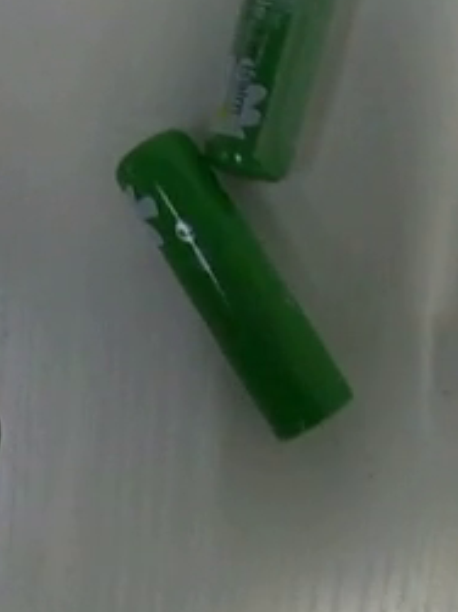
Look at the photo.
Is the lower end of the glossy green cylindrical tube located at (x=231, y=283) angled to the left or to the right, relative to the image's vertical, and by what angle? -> 32° to the right
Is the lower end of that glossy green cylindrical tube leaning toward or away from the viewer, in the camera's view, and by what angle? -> 2° away from the viewer
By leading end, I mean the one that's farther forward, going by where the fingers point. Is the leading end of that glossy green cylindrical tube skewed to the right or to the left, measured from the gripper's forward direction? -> to the left
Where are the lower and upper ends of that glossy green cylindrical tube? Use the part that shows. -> (x=320, y=422) and (x=142, y=143)
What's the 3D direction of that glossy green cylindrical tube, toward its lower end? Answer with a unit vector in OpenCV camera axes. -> x=0.54, y=0.84, z=0.05
